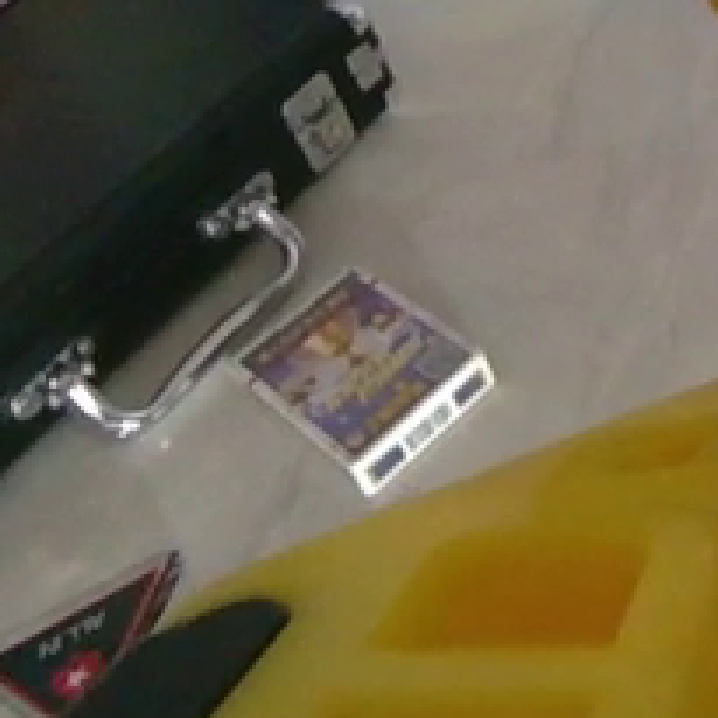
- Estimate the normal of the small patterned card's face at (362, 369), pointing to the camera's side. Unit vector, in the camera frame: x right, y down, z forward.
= x=-0.36, y=-0.63, z=-0.69
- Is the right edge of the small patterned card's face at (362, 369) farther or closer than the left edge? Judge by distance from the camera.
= closer
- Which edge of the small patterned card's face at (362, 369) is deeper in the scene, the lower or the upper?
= upper
